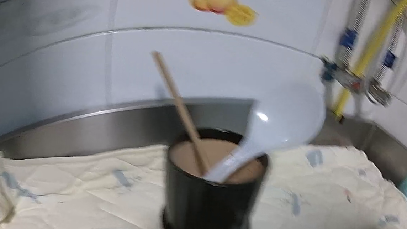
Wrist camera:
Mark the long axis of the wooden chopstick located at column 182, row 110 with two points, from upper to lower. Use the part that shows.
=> column 155, row 50 and column 210, row 171
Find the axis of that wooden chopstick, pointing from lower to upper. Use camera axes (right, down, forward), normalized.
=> (-0.41, -0.90, 0.13)
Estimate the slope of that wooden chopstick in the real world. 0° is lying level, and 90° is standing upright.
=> 47 degrees
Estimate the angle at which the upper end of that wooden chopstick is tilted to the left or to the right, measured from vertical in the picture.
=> 25 degrees to the left
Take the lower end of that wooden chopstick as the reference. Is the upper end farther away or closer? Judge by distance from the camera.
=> Farther away
